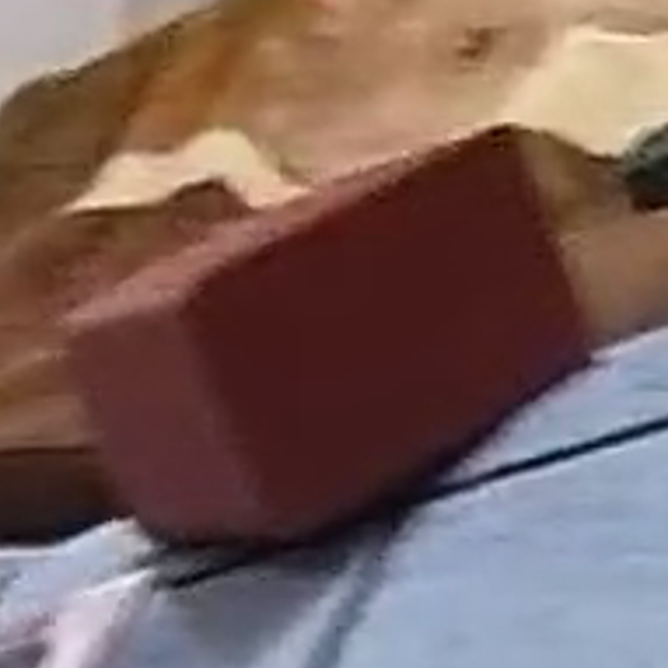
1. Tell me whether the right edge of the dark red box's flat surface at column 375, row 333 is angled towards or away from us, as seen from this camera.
away from us
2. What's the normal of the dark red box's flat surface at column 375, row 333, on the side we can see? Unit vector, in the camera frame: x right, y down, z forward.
x=0.44, y=-0.06, z=-0.89
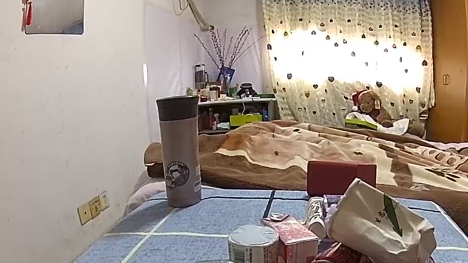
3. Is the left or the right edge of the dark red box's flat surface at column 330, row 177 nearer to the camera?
the right edge
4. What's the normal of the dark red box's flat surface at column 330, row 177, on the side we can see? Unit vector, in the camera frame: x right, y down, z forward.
x=-0.71, y=-0.01, z=-0.70
